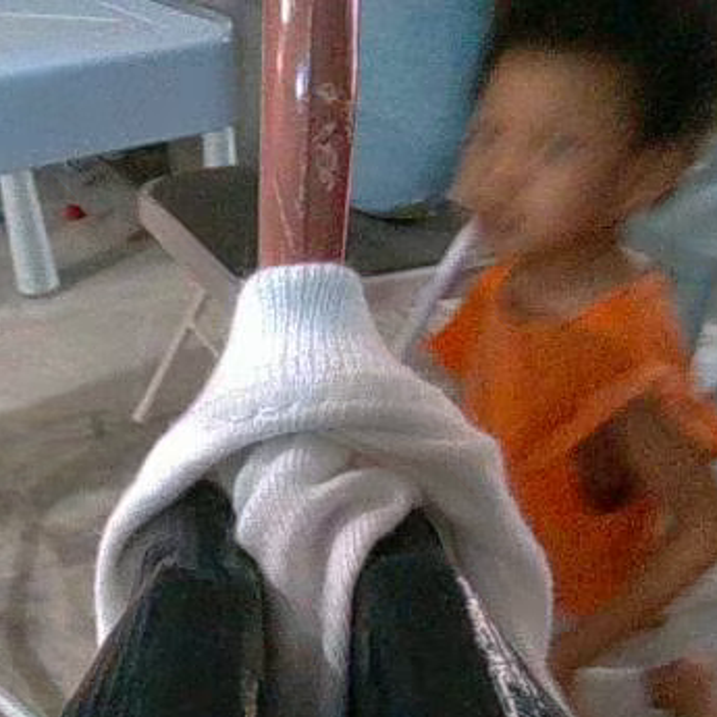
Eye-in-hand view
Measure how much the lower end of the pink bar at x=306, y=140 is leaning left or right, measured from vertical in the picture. 2 degrees left
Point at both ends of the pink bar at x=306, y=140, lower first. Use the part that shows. x=302, y=265 and x=310, y=0
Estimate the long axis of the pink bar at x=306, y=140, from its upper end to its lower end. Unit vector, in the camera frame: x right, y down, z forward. (-0.04, 0.99, 0.17)
